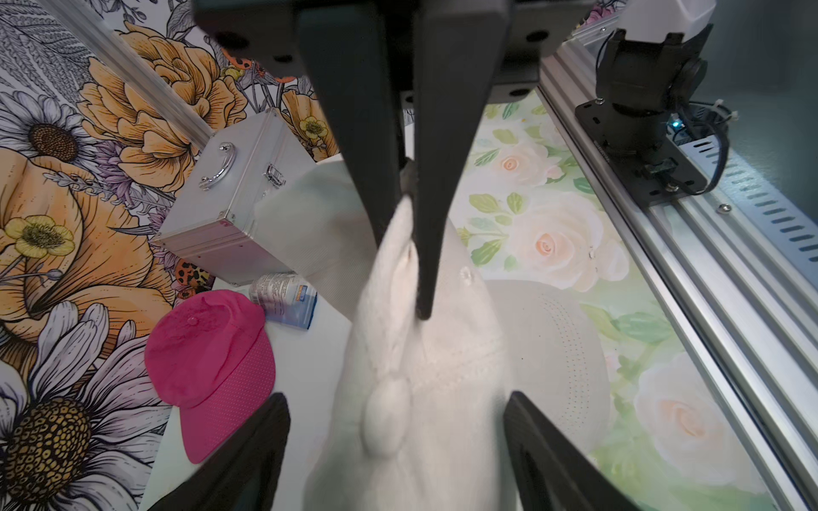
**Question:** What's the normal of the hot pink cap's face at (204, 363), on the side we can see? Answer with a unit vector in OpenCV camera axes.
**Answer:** x=-0.24, y=-0.18, z=-0.95

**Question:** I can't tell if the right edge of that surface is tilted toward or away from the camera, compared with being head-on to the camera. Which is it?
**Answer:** toward

